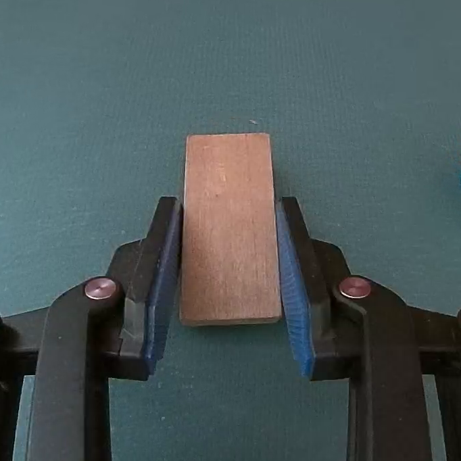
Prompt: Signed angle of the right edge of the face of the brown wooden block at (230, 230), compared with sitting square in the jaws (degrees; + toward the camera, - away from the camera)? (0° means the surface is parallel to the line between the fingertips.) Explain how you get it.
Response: Normal (right, down, forward): (0.02, -0.31, -0.95)
Line between the fingertips: (1.00, 0.00, 0.01)
Result: 0

